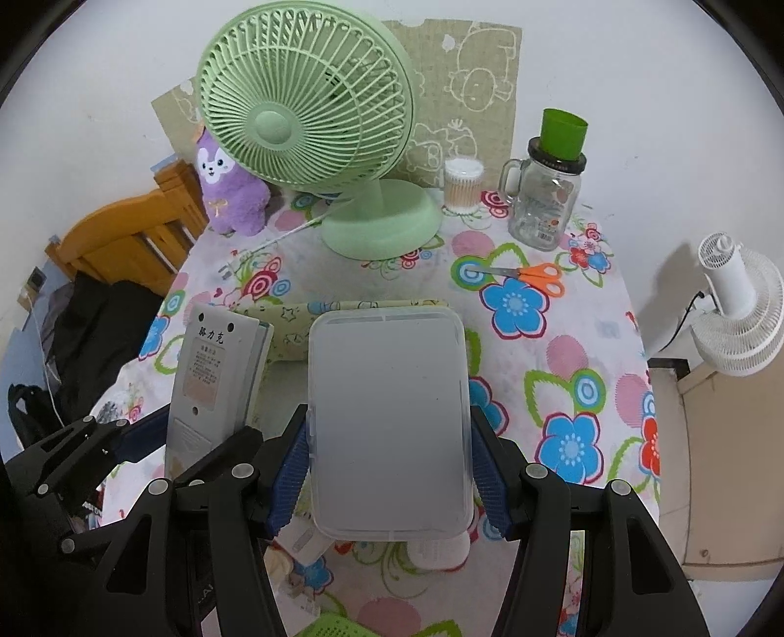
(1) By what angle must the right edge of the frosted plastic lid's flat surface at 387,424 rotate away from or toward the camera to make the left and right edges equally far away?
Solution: turn it 6° away from the camera
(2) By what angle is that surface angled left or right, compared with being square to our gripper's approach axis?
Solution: 7° left
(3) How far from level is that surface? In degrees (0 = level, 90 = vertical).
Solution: 15°
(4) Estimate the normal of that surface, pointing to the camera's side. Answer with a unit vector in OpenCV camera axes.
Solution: [-0.09, -0.30, -0.95]
